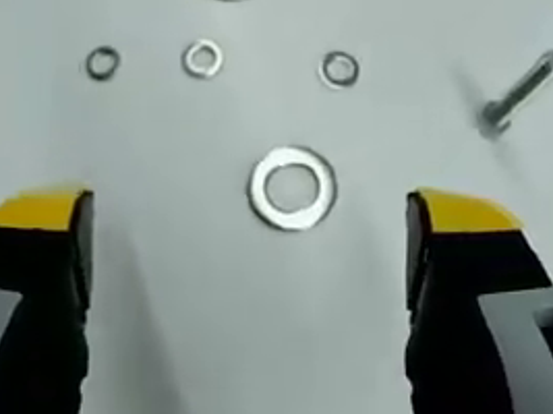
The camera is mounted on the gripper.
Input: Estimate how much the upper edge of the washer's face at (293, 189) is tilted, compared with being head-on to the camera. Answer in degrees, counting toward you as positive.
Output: -12
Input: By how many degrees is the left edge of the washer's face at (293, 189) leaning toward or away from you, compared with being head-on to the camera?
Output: 3 deg toward me.
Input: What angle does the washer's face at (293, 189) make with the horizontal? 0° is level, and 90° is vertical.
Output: 0 deg.
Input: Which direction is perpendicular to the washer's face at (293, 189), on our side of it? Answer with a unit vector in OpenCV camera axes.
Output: (0.02, -0.17, -0.99)
